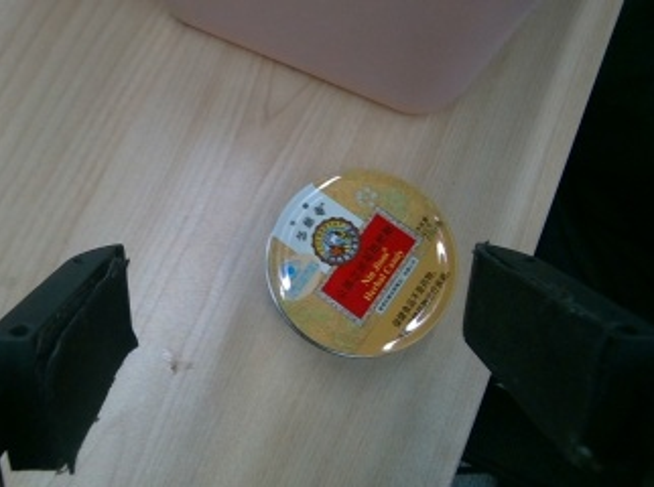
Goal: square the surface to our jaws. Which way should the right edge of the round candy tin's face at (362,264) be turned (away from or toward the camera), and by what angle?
turn it 1° away from the camera
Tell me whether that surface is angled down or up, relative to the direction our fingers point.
up
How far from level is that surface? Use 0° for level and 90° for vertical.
0°
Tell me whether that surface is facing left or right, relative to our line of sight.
right
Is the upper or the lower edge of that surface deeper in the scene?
upper
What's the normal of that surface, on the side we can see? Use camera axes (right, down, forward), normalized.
(0.14, -0.19, -0.97)
